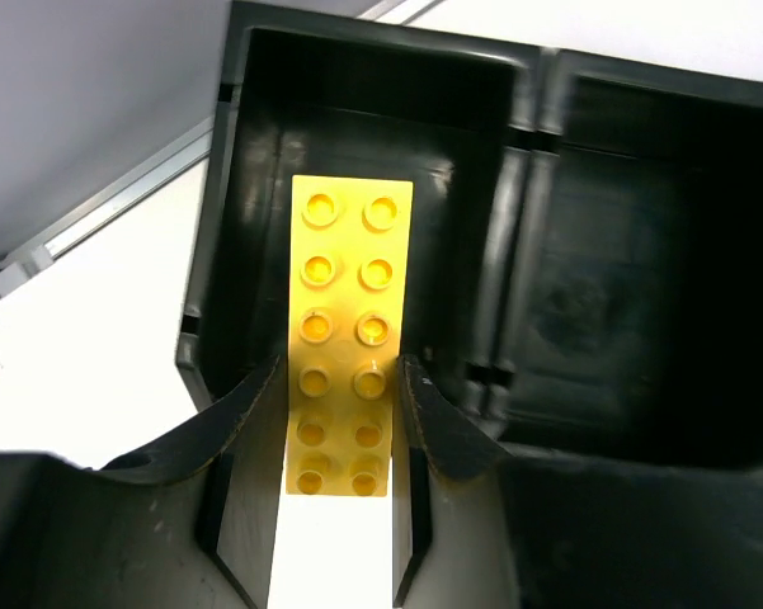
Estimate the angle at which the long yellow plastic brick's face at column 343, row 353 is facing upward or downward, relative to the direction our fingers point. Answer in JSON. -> {"direction": "up", "degrees": 39}
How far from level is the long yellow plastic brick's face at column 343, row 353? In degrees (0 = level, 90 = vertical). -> 9 deg.
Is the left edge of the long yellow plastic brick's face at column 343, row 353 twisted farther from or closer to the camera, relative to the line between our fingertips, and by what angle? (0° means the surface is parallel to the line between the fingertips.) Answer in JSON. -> {"direction": "closer", "degrees": 1}
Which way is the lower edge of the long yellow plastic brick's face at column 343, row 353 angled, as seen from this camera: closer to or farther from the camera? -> Farther.
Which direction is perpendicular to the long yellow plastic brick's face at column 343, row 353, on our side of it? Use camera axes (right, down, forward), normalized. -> x=0.08, y=0.19, z=-0.98
